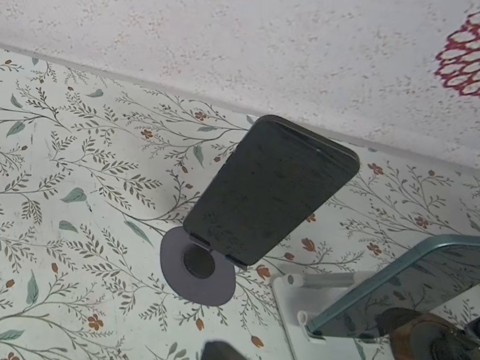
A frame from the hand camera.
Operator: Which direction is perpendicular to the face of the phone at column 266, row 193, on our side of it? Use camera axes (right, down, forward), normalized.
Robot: (-0.17, 0.61, -0.78)
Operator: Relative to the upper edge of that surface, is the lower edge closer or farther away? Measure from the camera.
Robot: farther away
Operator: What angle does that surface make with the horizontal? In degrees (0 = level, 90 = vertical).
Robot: 82°
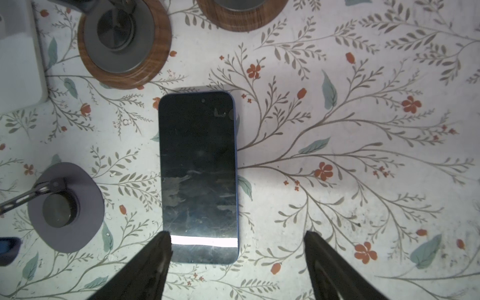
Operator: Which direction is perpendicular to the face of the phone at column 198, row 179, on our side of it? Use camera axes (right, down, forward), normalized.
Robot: (-0.07, 0.05, -1.00)
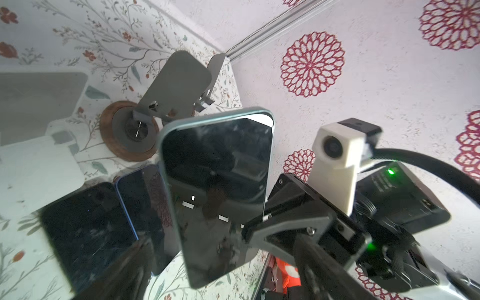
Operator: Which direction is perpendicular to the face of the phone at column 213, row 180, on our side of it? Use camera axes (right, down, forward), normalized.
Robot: (0.47, 0.45, -0.76)
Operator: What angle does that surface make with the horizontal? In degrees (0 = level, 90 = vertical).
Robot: 52°
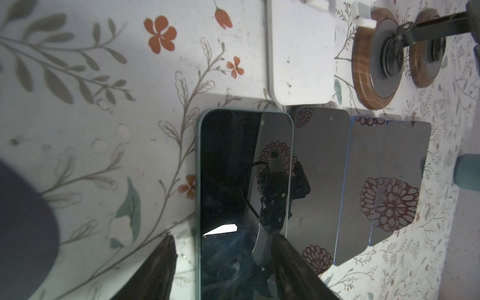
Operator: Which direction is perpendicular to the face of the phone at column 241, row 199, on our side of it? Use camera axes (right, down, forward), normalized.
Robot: (0.52, 0.14, -0.84)
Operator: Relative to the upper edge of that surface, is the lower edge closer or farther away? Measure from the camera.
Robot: farther away
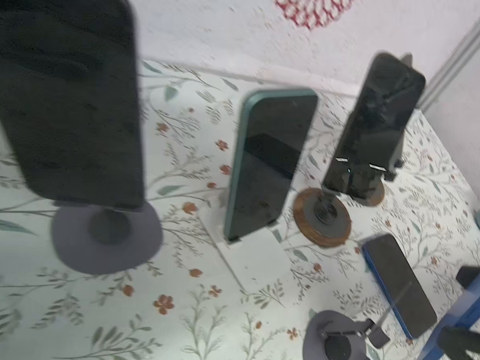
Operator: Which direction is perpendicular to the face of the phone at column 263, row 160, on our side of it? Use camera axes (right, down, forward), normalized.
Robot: (0.52, 0.62, -0.59)
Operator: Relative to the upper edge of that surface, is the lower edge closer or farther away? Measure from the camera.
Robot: farther away
